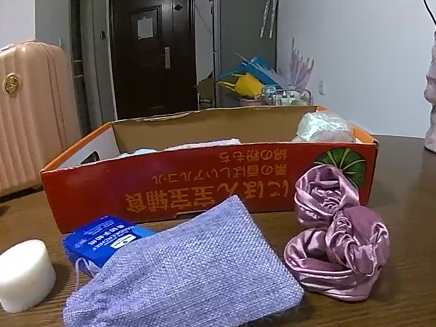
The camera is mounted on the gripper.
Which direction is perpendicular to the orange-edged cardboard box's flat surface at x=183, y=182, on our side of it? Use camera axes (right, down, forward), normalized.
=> [-0.02, 0.36, -0.93]
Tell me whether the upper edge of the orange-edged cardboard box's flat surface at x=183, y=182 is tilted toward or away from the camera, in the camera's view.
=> Toward the camera
